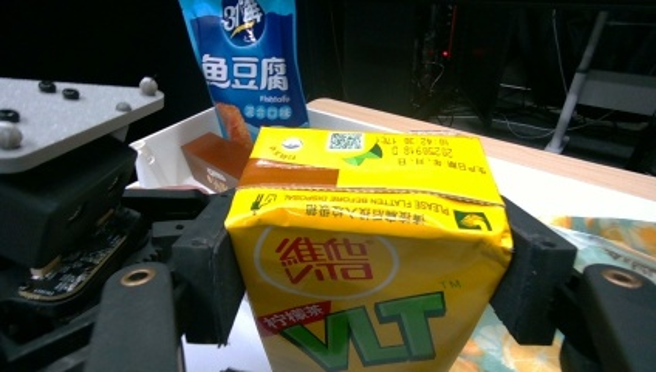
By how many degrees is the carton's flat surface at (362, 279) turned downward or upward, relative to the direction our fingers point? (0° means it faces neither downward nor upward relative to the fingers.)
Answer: 22 deg down
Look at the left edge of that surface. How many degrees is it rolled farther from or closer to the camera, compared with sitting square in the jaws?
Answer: 3 deg farther
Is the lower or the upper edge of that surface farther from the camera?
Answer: Lower
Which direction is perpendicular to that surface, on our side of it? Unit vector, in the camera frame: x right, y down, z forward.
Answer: x=-0.05, y=0.65, z=-0.76
